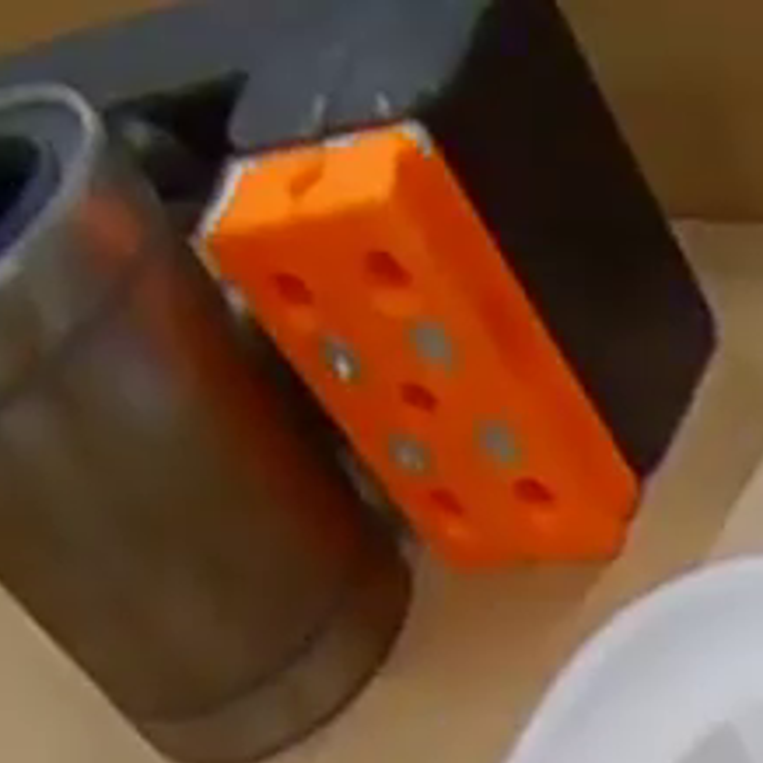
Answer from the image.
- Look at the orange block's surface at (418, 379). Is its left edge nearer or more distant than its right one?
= more distant
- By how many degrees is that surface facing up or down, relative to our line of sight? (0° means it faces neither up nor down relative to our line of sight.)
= 42° down
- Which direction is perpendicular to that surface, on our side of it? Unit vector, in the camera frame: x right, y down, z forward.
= x=-0.30, y=0.64, z=-0.70
